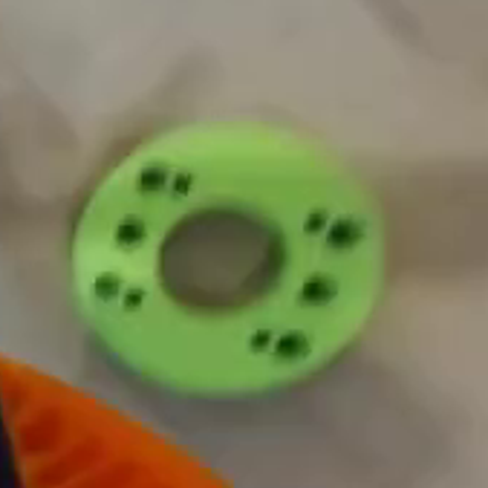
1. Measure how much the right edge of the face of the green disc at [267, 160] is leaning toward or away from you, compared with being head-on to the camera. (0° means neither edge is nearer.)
Away by 8°.
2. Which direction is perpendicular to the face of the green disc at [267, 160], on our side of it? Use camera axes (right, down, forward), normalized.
[0.12, -0.01, -0.99]
